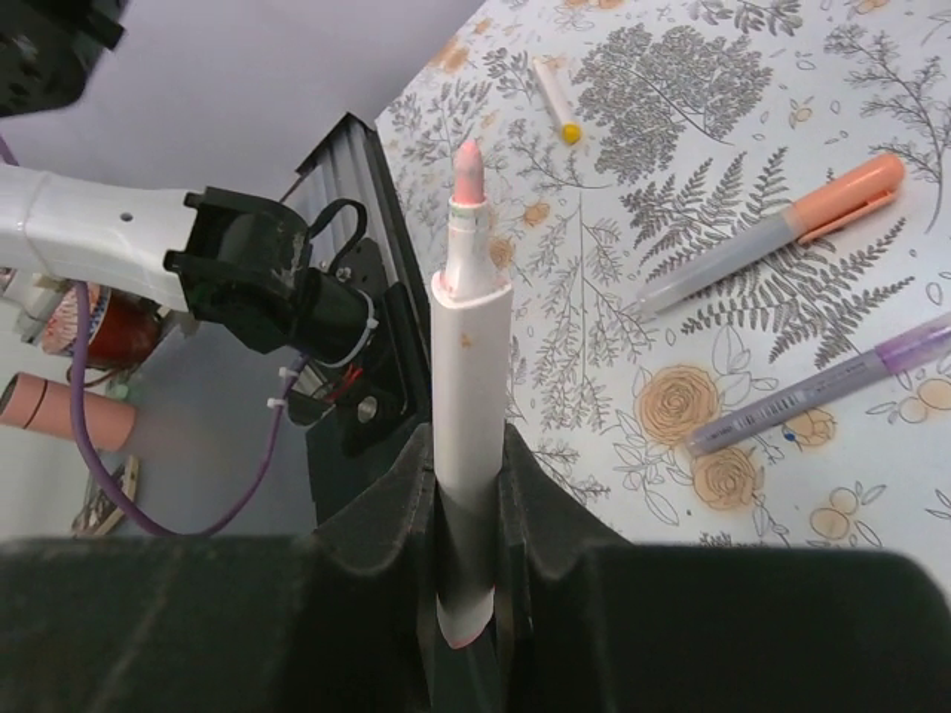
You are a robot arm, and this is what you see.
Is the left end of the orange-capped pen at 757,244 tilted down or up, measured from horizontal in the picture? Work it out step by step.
Ends: left 637,305; right 904,168
Result: Down.

